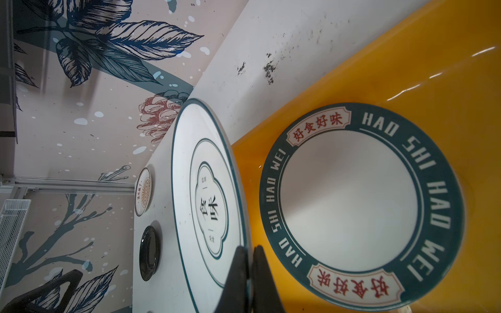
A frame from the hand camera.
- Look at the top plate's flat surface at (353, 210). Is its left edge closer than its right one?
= No
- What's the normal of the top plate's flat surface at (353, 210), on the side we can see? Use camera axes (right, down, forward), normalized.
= x=-0.70, y=-0.19, z=-0.69
